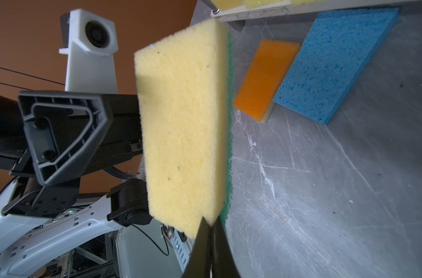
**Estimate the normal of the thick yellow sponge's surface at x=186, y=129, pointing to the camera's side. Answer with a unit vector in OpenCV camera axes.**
(-0.58, 0.14, -0.81)

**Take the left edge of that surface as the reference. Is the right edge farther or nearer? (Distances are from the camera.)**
nearer

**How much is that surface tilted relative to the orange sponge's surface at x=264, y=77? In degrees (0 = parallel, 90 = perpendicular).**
19°

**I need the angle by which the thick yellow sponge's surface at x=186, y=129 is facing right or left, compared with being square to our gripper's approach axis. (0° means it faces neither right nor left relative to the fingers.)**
left by 37°

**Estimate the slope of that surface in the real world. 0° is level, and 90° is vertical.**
20°

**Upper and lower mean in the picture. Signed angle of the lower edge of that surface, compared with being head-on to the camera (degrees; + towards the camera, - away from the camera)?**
-8

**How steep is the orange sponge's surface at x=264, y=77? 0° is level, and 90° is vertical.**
1°

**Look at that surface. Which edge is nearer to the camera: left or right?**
the right edge

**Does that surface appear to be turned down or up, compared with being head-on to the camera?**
up

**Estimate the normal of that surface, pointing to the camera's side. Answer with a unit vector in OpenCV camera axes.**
(-0.73, -0.11, -0.67)

